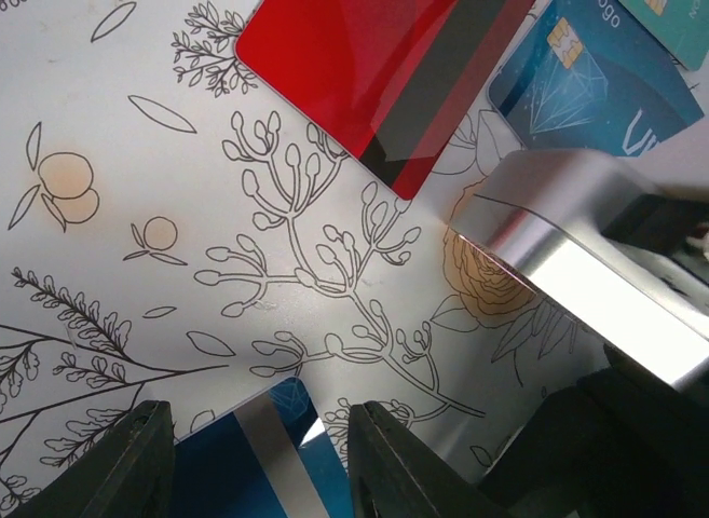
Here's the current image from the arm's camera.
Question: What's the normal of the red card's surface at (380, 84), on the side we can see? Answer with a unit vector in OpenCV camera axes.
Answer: [0.52, 0.13, -0.84]

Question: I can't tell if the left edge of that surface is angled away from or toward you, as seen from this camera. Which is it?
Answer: toward me

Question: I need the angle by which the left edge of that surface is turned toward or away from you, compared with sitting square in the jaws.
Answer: toward me by 20 degrees

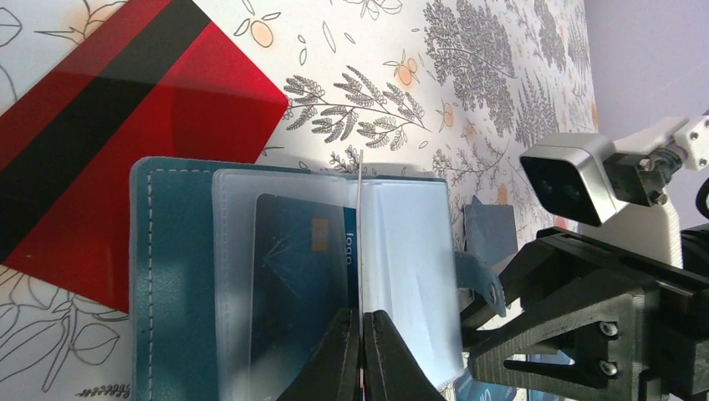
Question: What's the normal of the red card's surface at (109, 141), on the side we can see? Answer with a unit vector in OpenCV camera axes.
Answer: [0.72, -0.09, -0.68]

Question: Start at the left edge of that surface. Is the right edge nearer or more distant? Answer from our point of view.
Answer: more distant

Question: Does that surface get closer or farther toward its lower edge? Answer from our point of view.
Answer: closer

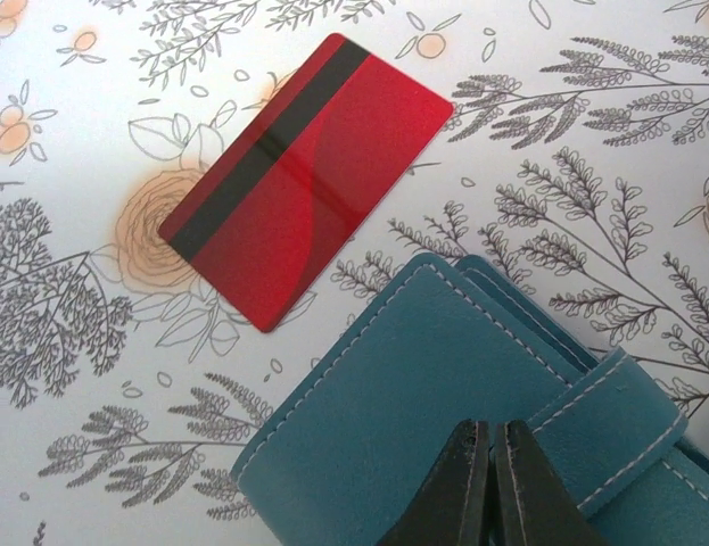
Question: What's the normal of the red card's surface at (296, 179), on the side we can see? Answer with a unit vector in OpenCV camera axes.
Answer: [-0.40, -0.25, -0.88]

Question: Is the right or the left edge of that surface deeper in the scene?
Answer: the left edge

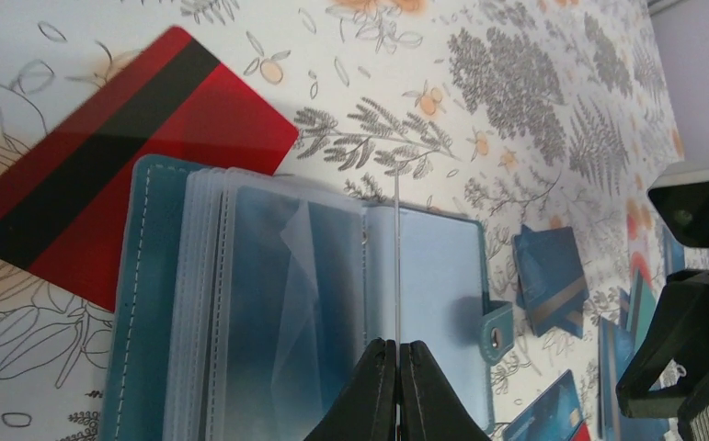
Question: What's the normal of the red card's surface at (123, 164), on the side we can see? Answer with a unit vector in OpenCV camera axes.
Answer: [0.58, -0.19, -0.79]

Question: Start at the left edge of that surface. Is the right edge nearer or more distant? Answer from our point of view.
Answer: more distant

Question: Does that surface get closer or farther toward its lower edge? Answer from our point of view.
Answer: closer

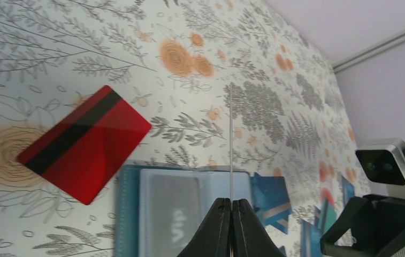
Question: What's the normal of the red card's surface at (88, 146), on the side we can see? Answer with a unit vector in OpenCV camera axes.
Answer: [0.63, -0.31, -0.71]

